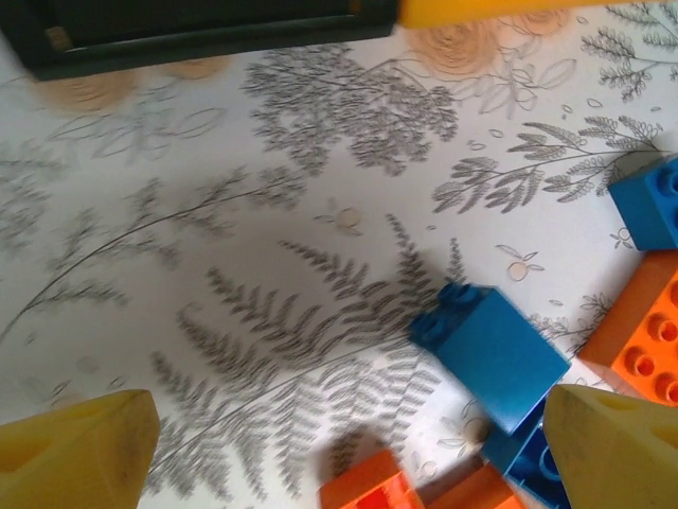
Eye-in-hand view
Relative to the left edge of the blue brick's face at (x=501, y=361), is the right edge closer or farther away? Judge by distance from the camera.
Farther away
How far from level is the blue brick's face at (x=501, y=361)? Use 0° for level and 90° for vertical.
2°
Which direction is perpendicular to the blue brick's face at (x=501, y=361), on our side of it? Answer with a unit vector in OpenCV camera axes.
(0.08, -0.06, -0.99)
